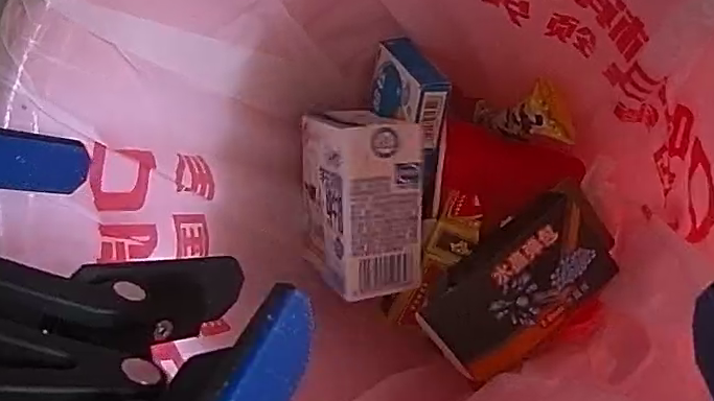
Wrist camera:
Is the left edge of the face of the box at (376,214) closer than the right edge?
Yep.
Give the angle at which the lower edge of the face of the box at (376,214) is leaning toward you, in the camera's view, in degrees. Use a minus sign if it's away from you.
-7
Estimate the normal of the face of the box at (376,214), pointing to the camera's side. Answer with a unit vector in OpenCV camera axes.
x=0.26, y=0.10, z=-0.96
